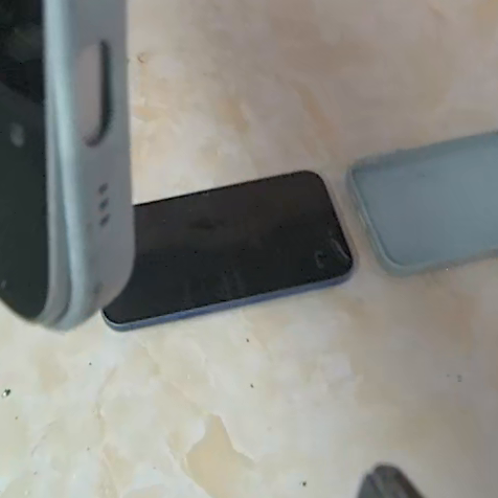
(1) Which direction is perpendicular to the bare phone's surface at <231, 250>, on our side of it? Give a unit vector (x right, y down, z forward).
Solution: (0.04, -0.49, -0.87)
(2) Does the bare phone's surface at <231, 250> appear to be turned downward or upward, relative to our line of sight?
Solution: Upward.
